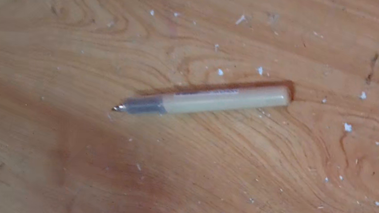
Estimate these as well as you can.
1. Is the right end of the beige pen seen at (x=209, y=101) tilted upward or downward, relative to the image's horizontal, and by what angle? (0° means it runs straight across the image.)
up by 5 degrees
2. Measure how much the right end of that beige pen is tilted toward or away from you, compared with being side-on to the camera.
toward by 34 degrees
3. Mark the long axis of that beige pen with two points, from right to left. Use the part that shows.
(x=290, y=94) and (x=112, y=109)
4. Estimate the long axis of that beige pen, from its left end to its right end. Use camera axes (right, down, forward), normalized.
x=0.81, y=-0.13, z=-0.58
